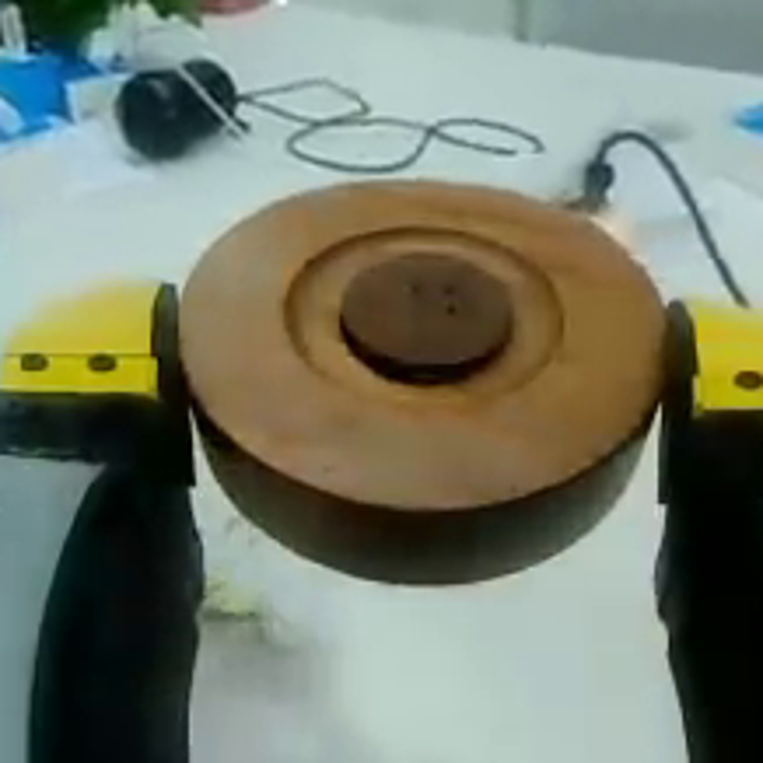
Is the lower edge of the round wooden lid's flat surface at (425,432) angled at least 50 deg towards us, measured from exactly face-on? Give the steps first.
Normal (right, down, forward): (-0.02, -0.54, -0.84)
Result: No.
